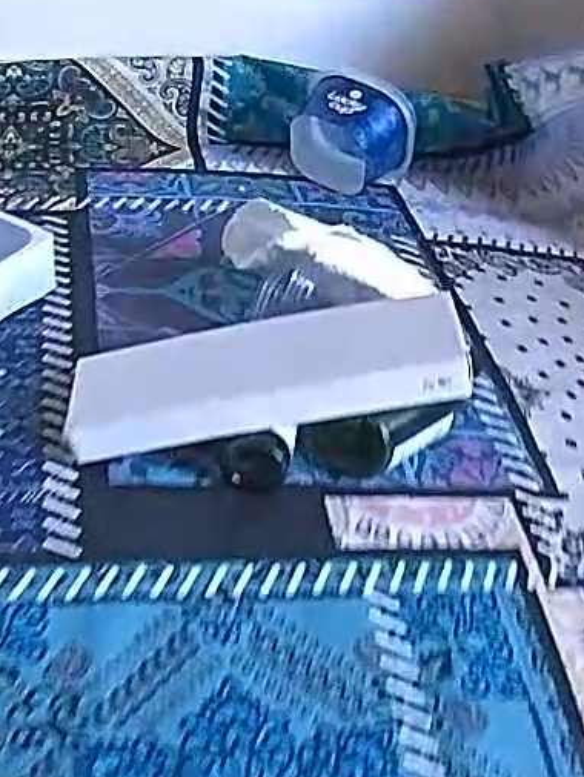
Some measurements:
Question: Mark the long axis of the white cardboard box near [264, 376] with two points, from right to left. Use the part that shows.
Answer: [467, 339] and [61, 420]

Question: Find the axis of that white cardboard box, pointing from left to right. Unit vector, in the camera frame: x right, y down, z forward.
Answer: (0.98, -0.20, -0.04)

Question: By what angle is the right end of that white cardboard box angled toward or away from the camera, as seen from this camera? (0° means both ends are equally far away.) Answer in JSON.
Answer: {"direction": "toward", "degrees": 4}

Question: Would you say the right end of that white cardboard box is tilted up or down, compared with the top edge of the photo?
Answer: Up

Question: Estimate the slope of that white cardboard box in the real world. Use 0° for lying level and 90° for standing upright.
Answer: 21 degrees

